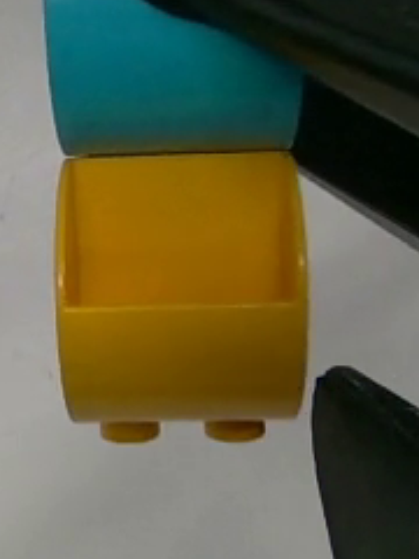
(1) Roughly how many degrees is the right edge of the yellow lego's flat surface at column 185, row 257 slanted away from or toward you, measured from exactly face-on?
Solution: 0 deg
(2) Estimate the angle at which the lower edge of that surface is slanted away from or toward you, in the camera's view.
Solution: 3 deg toward me
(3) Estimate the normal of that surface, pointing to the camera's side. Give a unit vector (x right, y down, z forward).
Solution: [0.02, -0.03, -1.00]
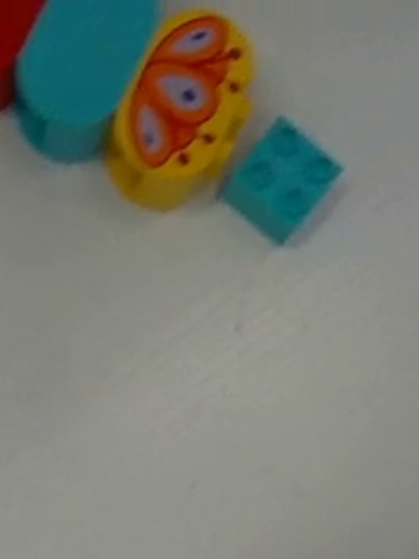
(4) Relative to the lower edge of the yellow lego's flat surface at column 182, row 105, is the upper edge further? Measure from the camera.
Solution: yes
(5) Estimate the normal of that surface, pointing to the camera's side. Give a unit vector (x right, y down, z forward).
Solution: [0.22, -0.26, -0.94]
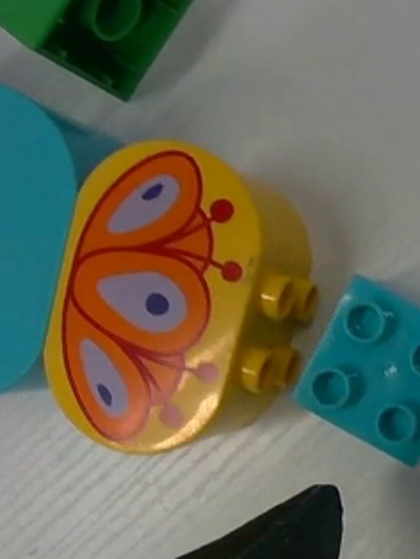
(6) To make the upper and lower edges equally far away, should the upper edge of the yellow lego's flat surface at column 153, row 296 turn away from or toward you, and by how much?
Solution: turn it 3 deg toward me
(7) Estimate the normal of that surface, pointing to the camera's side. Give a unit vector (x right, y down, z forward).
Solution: [-0.42, -0.08, -0.90]
